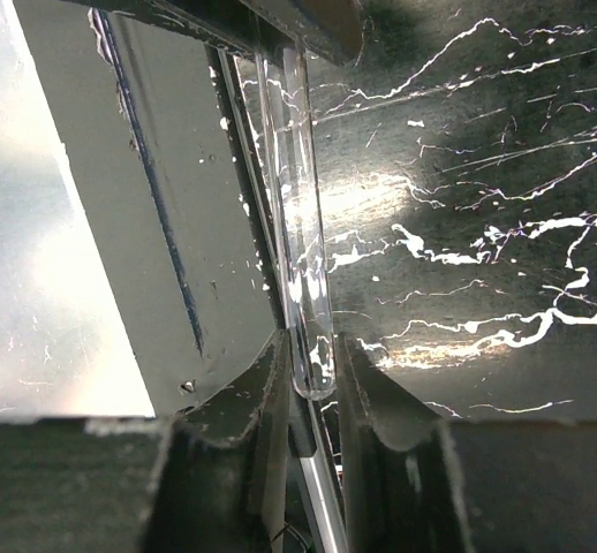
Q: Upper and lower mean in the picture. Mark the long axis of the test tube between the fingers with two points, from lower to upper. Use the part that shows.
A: [320, 400] and [277, 41]
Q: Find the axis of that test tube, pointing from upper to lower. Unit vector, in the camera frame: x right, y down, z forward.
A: [0.12, 0.97, 0.19]
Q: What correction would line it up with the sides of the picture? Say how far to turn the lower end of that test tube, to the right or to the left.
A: Turn it to the left by 7 degrees.
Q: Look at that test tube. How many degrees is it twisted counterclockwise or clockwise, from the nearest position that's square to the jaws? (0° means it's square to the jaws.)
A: Counterclockwise by 7 degrees.
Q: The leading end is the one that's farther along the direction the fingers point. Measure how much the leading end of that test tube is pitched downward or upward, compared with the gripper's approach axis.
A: Upward by 52 degrees.
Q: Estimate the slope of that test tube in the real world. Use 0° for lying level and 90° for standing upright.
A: 3 degrees.
